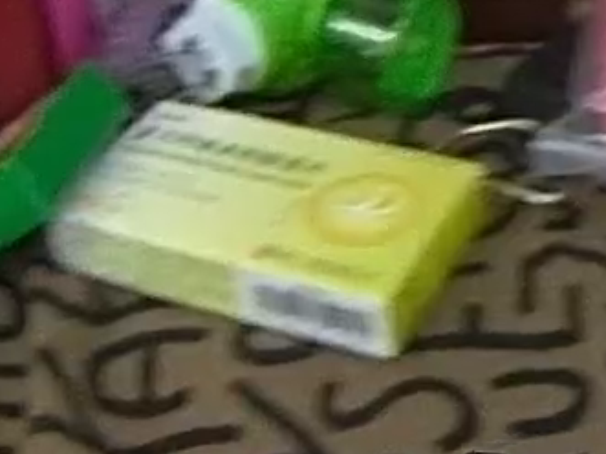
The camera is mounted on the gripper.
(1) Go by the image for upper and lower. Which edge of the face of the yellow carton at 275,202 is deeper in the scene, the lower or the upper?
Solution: The upper edge
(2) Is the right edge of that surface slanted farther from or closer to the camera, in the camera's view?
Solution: Closer to the camera
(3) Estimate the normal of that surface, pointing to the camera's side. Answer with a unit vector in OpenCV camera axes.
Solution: (-0.16, -0.79, -0.59)
